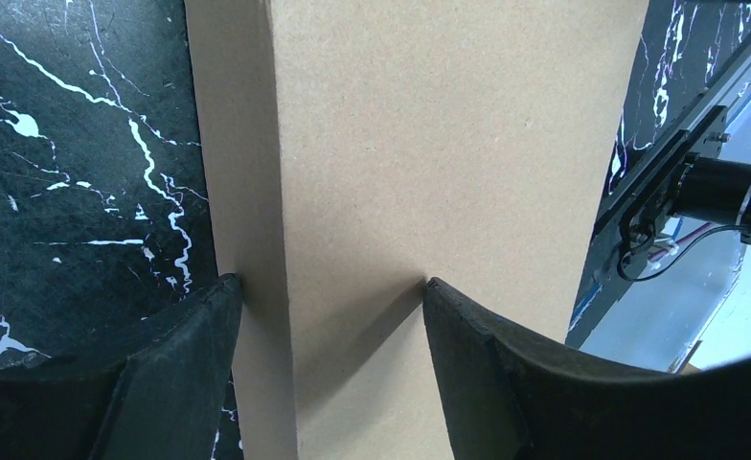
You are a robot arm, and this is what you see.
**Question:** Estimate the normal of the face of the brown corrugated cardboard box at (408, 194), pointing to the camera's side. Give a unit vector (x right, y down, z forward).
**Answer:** x=0.62, y=0.30, z=-0.73

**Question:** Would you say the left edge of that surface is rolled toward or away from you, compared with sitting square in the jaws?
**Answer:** toward

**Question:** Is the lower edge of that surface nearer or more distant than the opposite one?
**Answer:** more distant

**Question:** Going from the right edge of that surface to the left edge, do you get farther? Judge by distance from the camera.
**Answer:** no

